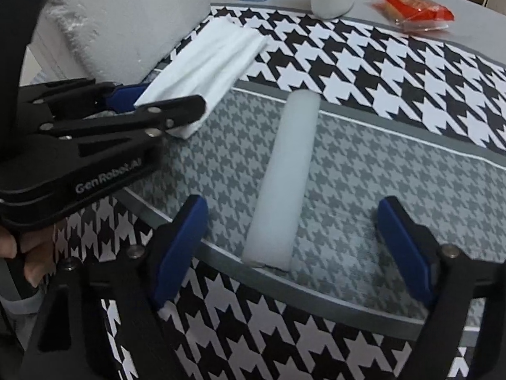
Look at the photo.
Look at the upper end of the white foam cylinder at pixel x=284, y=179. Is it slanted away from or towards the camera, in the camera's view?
away

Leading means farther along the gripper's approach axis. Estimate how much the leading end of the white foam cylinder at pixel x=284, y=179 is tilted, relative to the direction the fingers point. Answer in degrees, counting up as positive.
38

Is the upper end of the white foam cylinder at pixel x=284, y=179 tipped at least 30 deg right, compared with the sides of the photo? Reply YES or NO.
NO

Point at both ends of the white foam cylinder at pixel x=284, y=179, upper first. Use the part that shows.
x=305, y=89 and x=263, y=268

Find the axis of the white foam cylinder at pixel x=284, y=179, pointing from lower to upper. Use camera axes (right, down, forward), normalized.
x=0.26, y=-0.90, z=0.35

